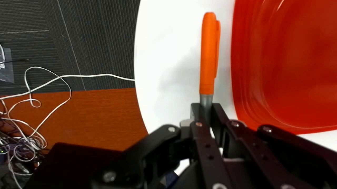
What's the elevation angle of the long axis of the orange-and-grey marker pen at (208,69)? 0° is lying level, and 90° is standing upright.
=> 12°.
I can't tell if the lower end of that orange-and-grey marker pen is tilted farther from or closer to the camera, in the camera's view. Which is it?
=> Farther.
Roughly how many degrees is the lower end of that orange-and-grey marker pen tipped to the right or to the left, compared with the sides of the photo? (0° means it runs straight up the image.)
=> Left by 4°.
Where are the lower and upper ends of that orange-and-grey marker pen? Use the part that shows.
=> (205,122) and (212,12)
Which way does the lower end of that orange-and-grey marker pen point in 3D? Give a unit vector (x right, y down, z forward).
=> [-0.01, 0.96, 0.27]
